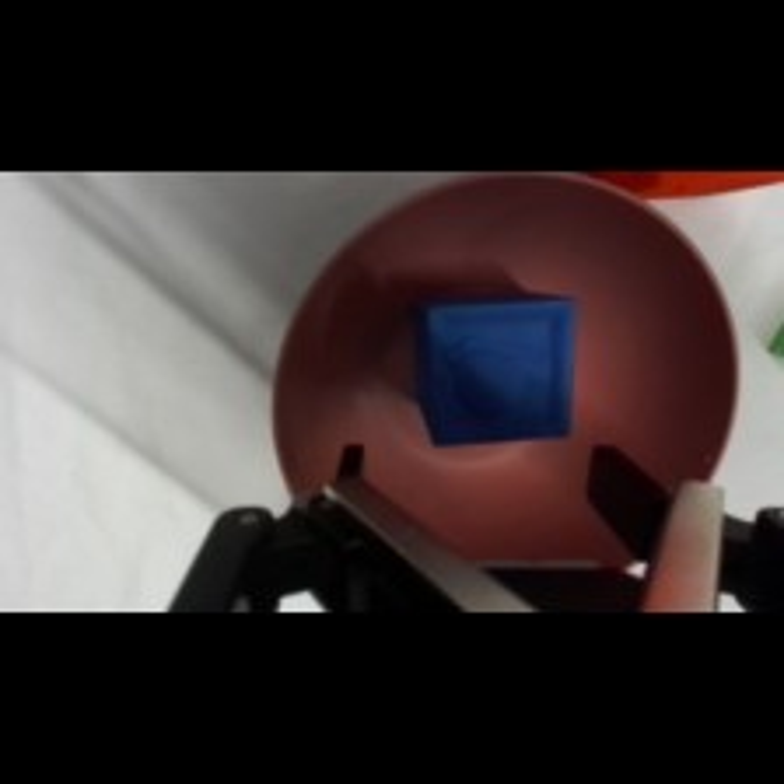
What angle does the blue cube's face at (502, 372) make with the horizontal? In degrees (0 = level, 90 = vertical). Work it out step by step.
Normal (right, down, forward): [0.01, 0.25, -0.97]
Up: [0.04, 0.27, -0.96]
Result: 2 degrees
